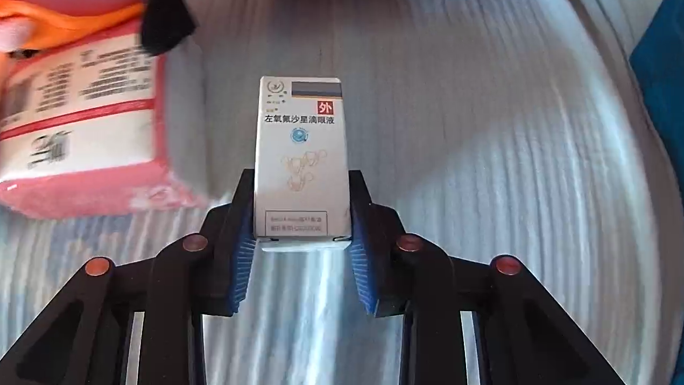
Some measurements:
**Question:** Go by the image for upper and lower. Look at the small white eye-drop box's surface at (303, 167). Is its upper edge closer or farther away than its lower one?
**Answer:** farther away

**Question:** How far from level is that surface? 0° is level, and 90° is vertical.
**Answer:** 8 degrees

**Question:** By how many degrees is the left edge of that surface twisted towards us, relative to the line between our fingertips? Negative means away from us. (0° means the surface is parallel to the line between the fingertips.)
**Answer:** 1

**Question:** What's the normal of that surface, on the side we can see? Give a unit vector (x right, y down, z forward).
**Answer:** (0.13, -0.22, -0.97)

